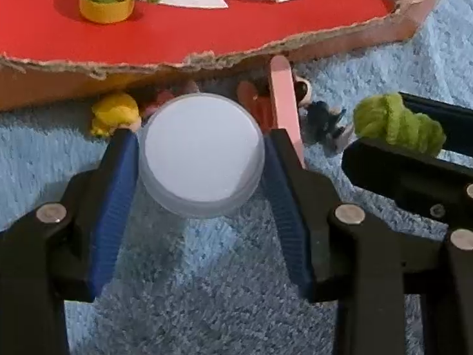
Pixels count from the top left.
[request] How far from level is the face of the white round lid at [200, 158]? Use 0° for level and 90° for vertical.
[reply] 9 deg.
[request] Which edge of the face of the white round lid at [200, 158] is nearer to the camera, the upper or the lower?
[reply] The lower edge.
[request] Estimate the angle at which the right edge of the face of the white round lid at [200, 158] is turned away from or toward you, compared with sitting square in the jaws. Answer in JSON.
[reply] {"direction": "away", "degrees": 4}
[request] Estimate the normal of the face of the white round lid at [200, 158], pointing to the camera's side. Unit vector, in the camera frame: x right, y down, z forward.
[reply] (0.17, -0.26, -0.95)
